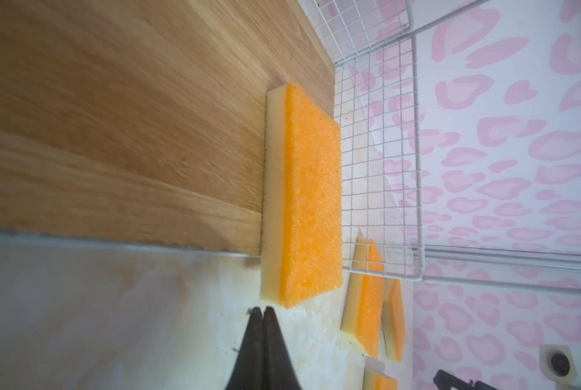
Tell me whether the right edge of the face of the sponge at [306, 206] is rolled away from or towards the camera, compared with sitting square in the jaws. away
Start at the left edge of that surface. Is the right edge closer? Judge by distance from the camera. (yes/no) no
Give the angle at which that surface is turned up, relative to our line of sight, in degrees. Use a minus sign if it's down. 6
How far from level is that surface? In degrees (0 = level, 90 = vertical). 1 deg
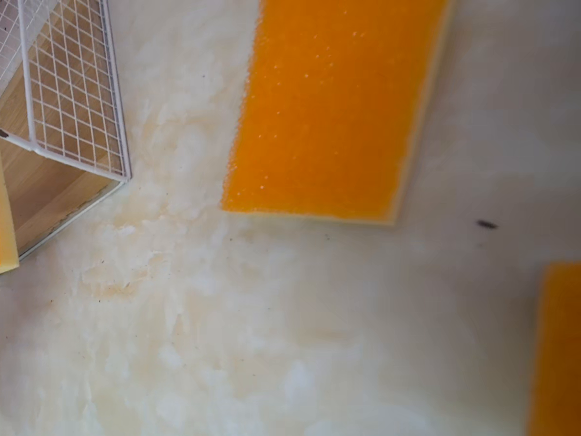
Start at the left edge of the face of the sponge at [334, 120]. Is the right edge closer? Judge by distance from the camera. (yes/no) yes
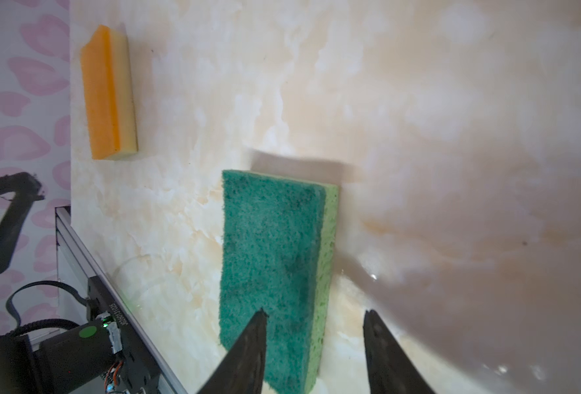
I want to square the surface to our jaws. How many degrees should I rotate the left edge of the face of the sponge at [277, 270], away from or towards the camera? turn it 32 deg towards the camera
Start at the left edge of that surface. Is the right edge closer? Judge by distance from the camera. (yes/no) yes
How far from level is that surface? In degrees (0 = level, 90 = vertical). 0 deg
